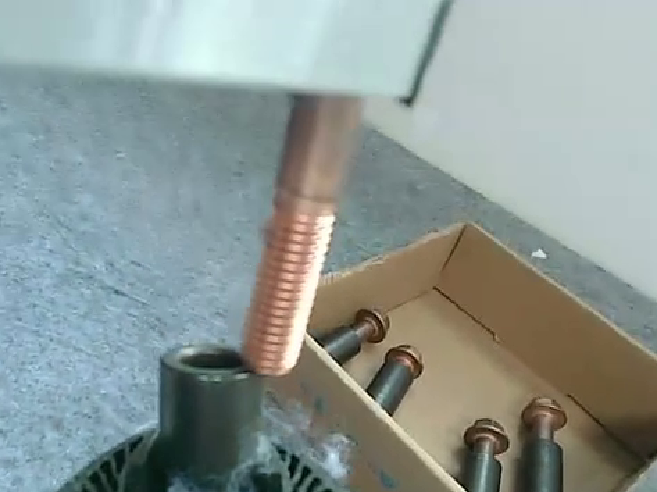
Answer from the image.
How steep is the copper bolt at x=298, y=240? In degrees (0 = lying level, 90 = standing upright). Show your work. Ends: upper x=332, y=93; lower x=267, y=375
Axis, lower to upper (right, down, forward): x=0.23, y=-0.94, z=-0.25
Up: x=0.24, y=-0.78, z=-0.58
Result: 69 degrees
